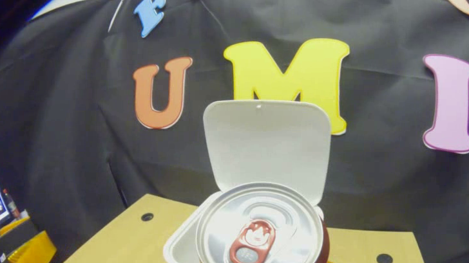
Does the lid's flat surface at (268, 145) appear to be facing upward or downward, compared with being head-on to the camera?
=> Down.
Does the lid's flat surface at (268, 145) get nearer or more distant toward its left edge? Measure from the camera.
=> More distant.
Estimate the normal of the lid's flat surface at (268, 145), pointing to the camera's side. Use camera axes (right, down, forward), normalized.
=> x=-0.33, y=0.33, z=-0.89
